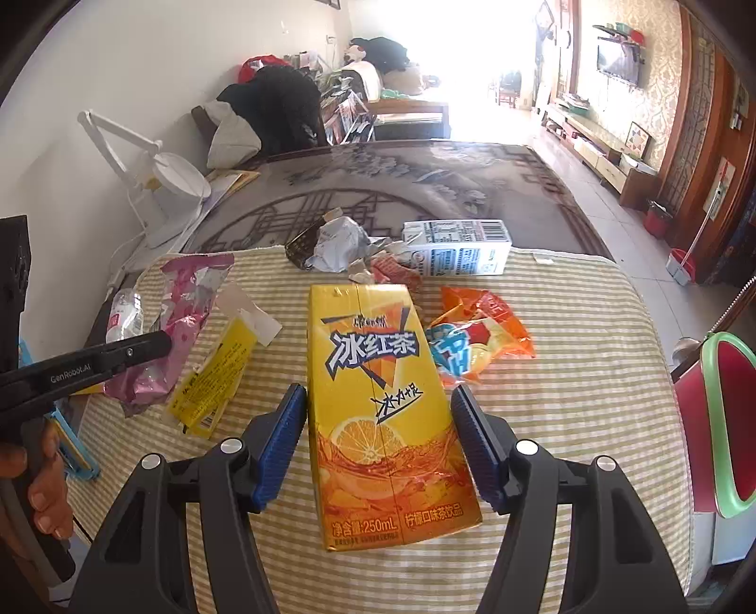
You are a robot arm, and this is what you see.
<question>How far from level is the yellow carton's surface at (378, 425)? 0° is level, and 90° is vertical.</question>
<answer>13 deg.</answer>
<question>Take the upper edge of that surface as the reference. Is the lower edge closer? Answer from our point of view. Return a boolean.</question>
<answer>True</answer>
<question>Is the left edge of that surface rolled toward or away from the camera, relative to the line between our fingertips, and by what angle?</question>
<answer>6 deg toward the camera.</answer>
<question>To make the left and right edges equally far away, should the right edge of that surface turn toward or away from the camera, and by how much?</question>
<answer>Turn it 7 deg toward the camera.</answer>
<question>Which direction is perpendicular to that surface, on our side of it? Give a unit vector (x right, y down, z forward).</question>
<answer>x=0.11, y=-0.67, z=-0.73</answer>
